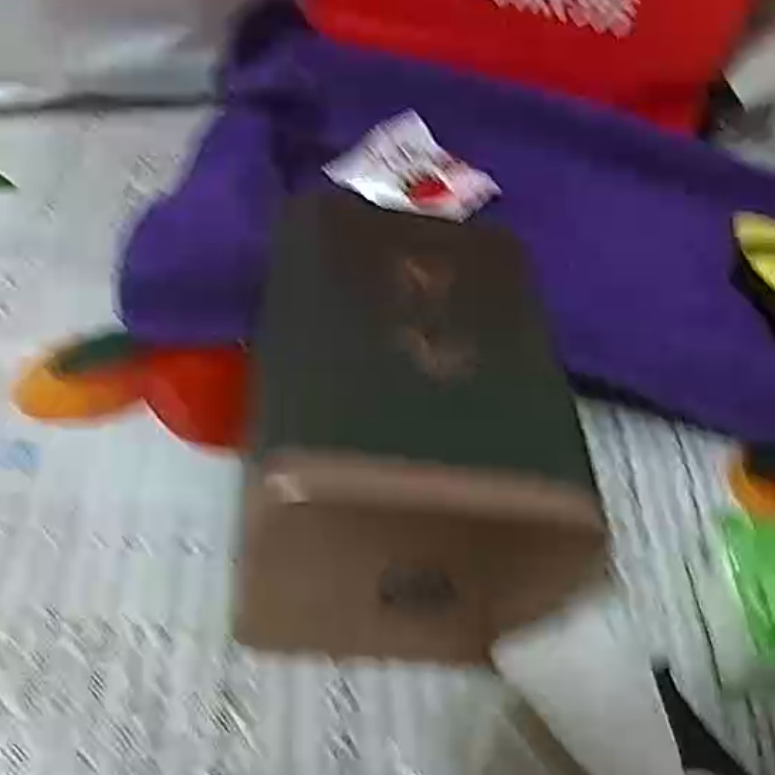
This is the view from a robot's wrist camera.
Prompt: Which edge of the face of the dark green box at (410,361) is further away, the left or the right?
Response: Right

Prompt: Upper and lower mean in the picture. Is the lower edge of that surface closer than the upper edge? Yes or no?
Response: Yes

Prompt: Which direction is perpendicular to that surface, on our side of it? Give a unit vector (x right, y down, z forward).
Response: (0.21, -0.73, -0.65)

